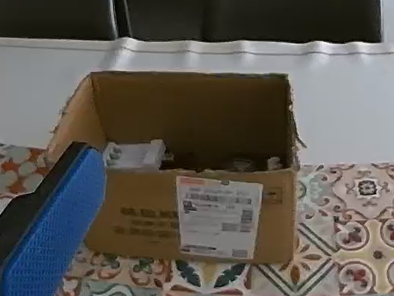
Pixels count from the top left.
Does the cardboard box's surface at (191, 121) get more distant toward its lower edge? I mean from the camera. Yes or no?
Yes.
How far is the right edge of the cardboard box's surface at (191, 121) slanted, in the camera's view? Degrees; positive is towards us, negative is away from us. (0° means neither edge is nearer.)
12
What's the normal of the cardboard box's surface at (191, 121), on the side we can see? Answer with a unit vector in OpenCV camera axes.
[-0.15, 0.67, -0.73]
